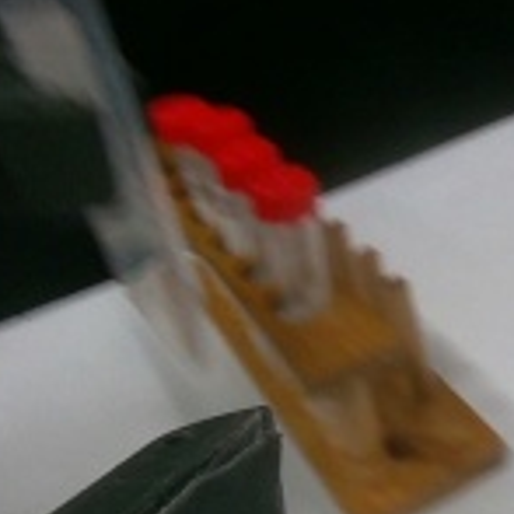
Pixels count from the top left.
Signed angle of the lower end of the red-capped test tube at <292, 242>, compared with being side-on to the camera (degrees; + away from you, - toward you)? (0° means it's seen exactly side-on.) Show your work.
Ends: lower <308, 316>; upper <275, 165>
Axis, upper to lower (right, down, forward): (0.18, 0.85, 0.49)
Result: 29
